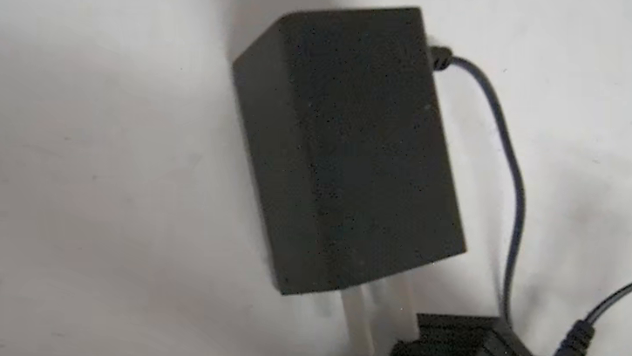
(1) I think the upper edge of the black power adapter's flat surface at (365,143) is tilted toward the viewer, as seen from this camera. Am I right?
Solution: no
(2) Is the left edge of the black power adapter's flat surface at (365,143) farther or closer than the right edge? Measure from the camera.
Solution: closer
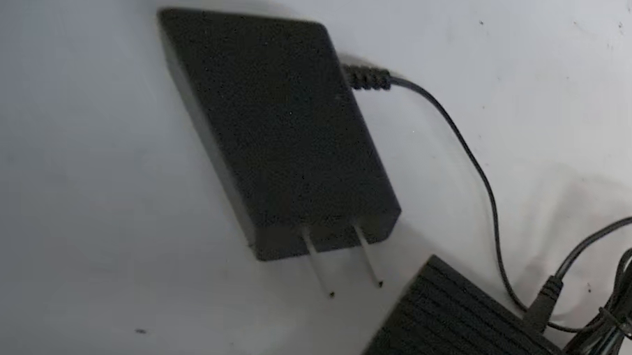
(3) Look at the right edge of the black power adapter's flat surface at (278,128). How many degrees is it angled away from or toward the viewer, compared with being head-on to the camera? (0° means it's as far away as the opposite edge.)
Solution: 3° away
